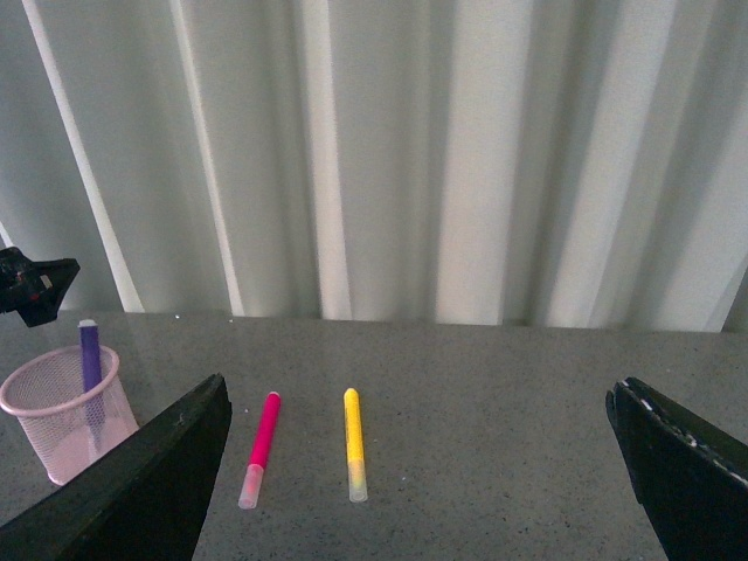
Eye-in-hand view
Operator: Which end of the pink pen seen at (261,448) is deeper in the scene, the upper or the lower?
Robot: Upper.
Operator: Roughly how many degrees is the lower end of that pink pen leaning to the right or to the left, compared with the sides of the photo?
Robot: Left by 14°.
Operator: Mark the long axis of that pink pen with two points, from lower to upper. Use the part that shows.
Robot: (245,509) and (275,392)
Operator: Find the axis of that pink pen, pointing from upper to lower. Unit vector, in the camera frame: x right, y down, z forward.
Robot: [-0.01, 0.52, -0.85]
